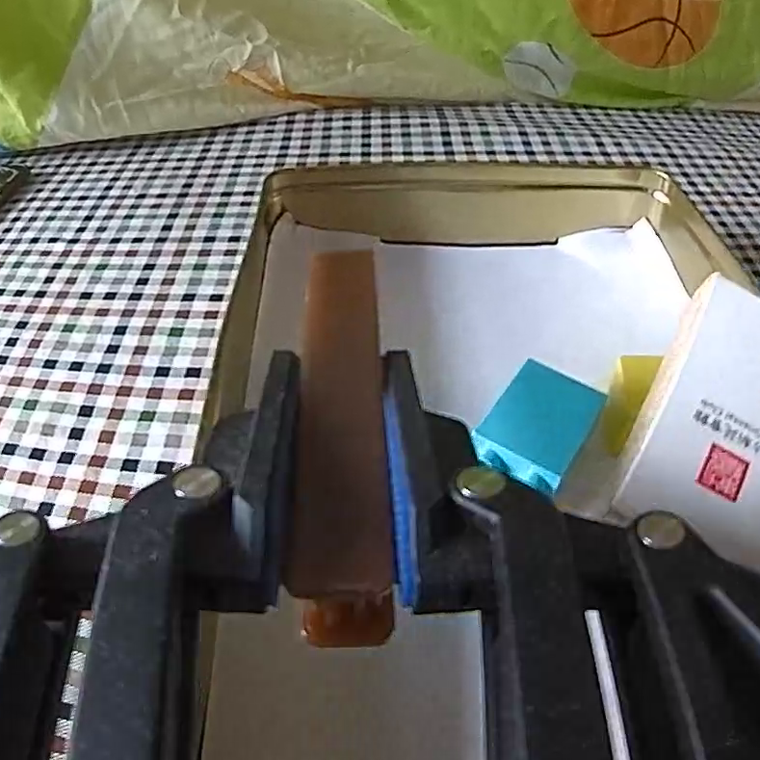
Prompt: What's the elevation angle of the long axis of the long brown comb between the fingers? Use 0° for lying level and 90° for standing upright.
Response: 1 degree

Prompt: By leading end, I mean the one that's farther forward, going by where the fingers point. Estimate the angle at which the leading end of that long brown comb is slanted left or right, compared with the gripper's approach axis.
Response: right by 1 degree

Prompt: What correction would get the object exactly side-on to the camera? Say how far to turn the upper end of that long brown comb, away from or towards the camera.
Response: turn it towards the camera by 41 degrees

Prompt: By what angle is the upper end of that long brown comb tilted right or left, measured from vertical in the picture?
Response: 0 degrees

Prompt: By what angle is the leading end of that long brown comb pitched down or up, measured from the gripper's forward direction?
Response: up by 18 degrees

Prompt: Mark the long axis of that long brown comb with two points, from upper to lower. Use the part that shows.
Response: x=341, y=249 and x=338, y=600

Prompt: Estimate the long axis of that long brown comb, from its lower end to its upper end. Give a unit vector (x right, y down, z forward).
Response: [-0.04, -0.75, 0.66]

